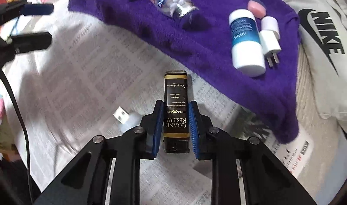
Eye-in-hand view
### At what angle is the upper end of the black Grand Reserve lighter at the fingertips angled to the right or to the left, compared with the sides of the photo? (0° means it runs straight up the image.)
1 degree left

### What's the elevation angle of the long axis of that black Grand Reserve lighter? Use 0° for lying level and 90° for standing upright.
4 degrees

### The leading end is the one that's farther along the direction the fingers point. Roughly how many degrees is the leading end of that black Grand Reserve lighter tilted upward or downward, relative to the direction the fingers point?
52 degrees up

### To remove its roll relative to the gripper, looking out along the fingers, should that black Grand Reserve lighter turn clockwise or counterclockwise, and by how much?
Turn it 1 degree CW

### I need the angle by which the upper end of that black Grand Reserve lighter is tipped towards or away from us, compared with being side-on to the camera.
6 degrees away

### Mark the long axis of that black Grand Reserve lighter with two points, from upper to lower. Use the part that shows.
(175, 70) and (176, 153)

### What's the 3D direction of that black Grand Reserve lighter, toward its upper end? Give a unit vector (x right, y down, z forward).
x=0.00, y=-0.99, z=0.16

